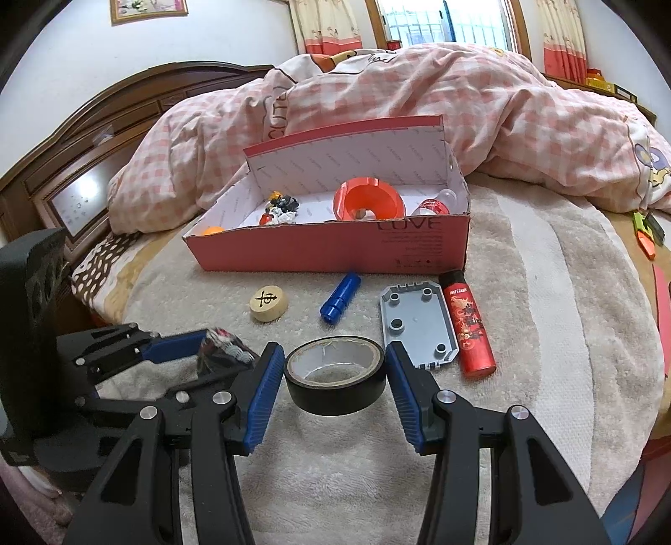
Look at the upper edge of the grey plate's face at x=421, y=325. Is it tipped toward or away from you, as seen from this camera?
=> Away.
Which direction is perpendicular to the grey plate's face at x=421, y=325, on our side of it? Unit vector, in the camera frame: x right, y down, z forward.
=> [-0.22, -0.73, -0.64]
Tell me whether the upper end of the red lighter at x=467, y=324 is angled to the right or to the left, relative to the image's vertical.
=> Left.
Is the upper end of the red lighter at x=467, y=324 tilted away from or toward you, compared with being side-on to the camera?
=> Away.
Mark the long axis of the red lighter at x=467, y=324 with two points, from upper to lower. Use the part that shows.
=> x=450, y=271 and x=480, y=378
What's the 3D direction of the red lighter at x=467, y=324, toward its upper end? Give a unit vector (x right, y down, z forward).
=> [0.07, -0.69, 0.72]
